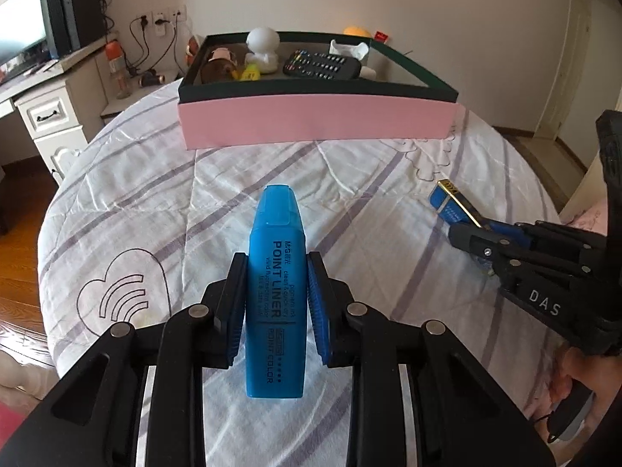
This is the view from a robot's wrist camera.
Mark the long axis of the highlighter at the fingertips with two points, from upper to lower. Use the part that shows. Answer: (x=275, y=185) and (x=276, y=398)
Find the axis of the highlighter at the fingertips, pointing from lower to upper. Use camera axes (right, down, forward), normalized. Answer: x=-0.07, y=-0.90, z=0.42
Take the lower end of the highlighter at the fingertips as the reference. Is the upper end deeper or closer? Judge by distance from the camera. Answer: Deeper.
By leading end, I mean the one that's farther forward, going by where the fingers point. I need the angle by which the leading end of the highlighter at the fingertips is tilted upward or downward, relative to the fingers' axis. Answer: Upward by 40°.
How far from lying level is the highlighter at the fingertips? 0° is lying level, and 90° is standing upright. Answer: 11°.
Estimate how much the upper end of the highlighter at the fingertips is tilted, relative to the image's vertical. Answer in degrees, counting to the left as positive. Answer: 0
